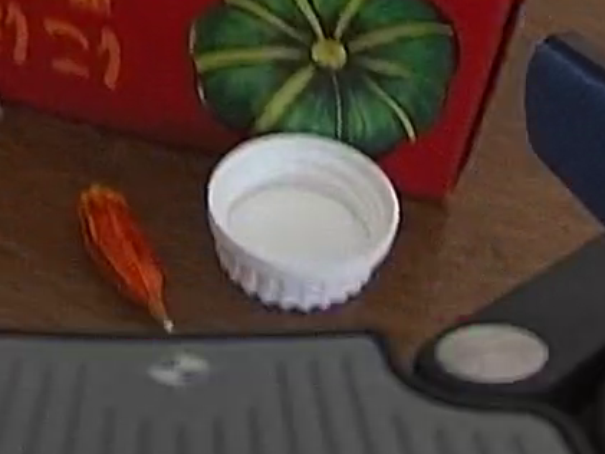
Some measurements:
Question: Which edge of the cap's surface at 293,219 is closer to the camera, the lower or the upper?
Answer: Lower

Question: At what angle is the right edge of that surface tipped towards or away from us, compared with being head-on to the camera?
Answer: Away by 9°

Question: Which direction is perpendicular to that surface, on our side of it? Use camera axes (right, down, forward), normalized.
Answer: [0.14, -0.54, -0.83]

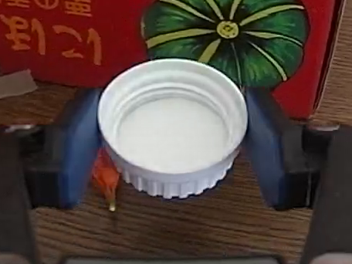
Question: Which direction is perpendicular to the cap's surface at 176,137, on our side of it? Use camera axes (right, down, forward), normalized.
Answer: [-0.07, -0.58, -0.81]

